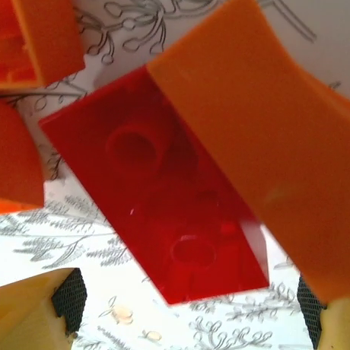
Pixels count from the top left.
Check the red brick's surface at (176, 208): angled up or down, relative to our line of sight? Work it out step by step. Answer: Normal (right, down, forward): [-0.22, 0.48, -0.85]
Result: Down
